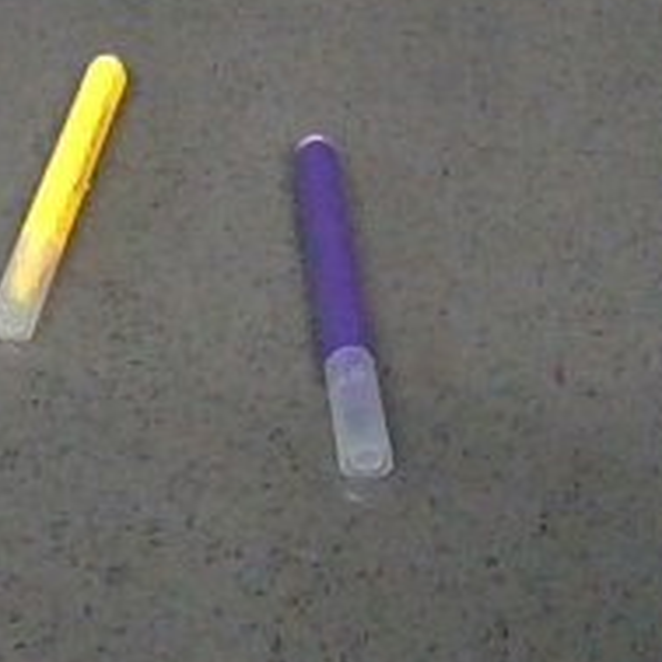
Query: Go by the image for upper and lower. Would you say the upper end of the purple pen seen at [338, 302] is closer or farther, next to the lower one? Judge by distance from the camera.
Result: Farther.
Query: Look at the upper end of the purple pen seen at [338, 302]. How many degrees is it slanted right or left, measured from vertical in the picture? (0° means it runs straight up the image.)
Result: 9° left.
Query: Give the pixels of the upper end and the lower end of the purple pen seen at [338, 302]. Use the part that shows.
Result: [311, 137] and [367, 478]
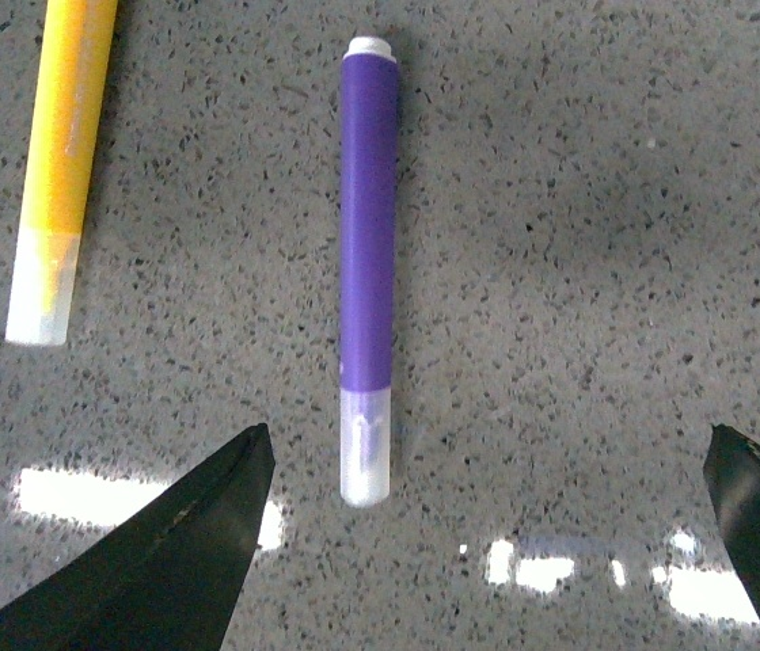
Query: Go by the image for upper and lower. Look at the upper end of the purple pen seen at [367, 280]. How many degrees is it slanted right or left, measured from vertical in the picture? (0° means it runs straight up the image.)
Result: 1° right.
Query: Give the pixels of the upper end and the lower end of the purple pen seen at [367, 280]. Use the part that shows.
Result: [371, 37] and [364, 506]
